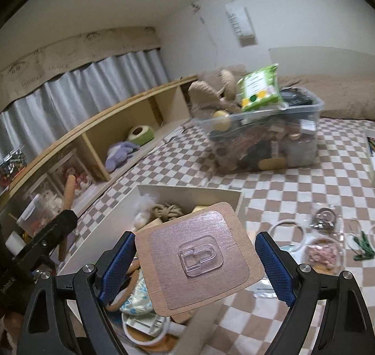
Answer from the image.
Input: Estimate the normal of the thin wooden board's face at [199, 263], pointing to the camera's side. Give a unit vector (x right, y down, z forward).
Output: [-0.16, -0.60, -0.78]
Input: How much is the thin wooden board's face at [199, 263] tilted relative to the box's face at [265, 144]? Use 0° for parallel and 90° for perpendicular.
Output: 80 degrees
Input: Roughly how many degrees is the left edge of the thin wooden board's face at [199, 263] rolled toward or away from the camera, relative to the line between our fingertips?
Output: 7 degrees away from the camera
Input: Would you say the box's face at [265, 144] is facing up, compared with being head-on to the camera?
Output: no
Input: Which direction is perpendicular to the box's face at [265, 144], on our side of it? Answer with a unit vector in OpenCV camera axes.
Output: [-0.30, 0.67, -0.68]
